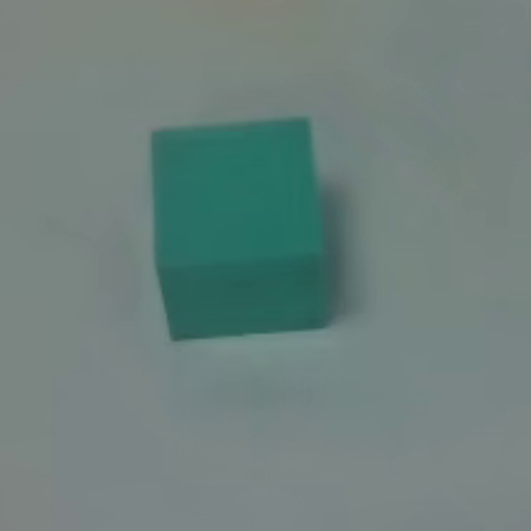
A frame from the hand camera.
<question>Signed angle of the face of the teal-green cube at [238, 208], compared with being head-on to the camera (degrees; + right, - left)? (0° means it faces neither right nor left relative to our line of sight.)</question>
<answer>-2</answer>
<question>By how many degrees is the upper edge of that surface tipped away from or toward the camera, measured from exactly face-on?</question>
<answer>away by 30°</answer>
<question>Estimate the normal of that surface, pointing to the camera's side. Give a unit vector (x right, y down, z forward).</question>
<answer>(-0.02, -0.46, -0.89)</answer>
